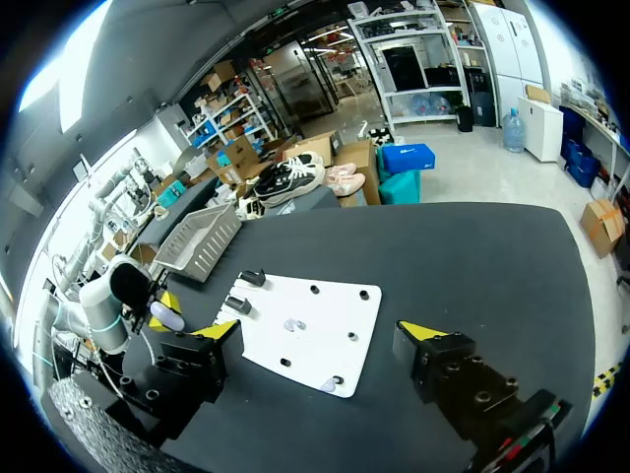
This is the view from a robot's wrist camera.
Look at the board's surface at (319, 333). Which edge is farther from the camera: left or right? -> the left edge
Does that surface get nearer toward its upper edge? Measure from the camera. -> no
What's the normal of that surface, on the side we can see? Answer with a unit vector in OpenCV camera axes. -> (-0.40, -0.67, -0.63)
